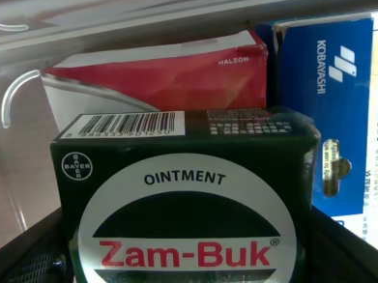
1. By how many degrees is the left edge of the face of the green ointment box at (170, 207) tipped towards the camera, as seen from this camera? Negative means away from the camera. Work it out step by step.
Normal (right, down, forward): (-0.02, 0.34, -0.94)
Result: -5
